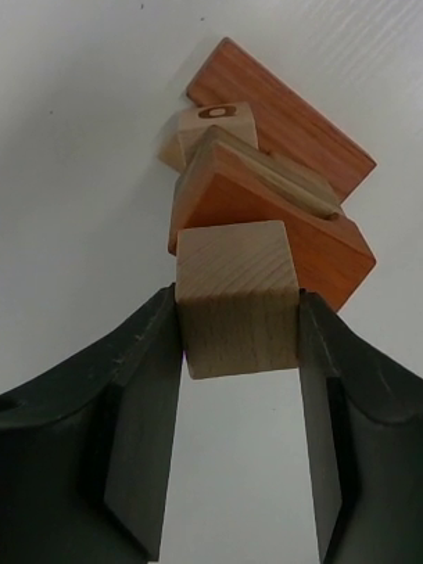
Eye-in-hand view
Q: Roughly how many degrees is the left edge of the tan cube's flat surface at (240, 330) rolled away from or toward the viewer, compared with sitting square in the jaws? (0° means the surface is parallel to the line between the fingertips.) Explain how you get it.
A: Normal (right, down, forward): (0.03, 0.56, -0.83)
Line between the fingertips: (1.00, 0.00, -0.10)
Result: toward by 6 degrees
